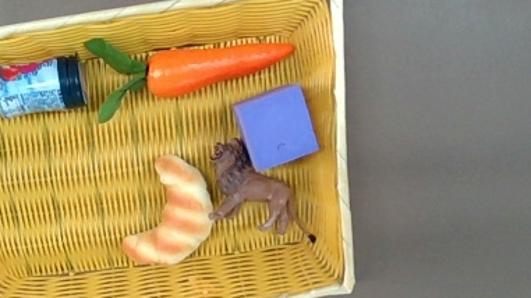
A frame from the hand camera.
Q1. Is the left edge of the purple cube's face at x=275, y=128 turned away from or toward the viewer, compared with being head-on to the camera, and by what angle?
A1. 2° toward the viewer

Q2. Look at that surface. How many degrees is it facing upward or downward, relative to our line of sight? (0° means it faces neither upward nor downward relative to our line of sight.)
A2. 3° downward

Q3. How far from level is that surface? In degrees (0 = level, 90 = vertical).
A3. 9°

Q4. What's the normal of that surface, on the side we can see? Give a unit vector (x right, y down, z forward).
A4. (0.02, 0.09, -1.00)

